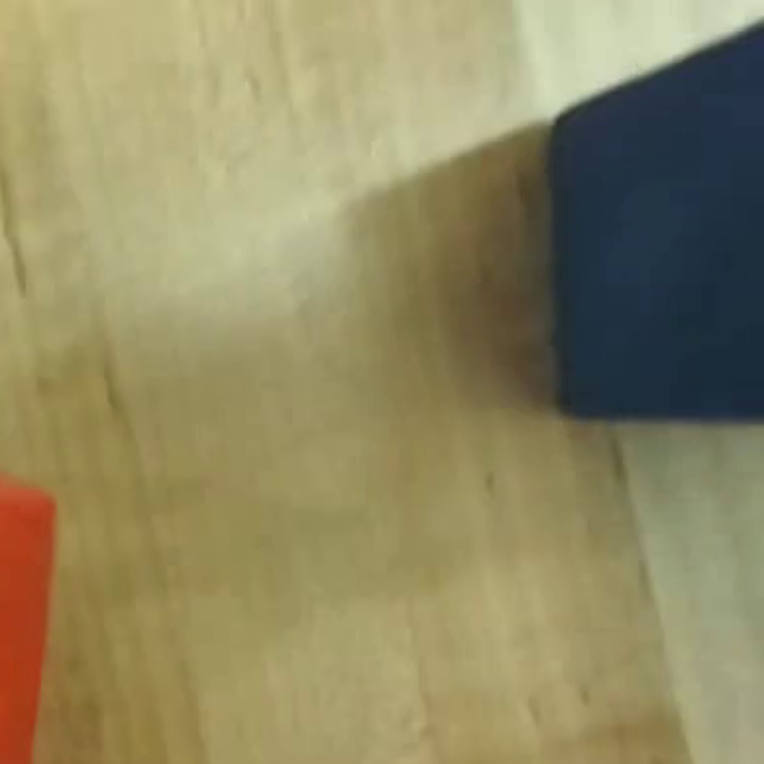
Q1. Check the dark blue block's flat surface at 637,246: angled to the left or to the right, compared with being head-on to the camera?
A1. left

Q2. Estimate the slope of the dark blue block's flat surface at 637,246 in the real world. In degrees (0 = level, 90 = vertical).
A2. 86°

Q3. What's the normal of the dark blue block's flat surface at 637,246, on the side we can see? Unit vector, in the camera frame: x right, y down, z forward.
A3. (-0.93, 0.18, -0.31)

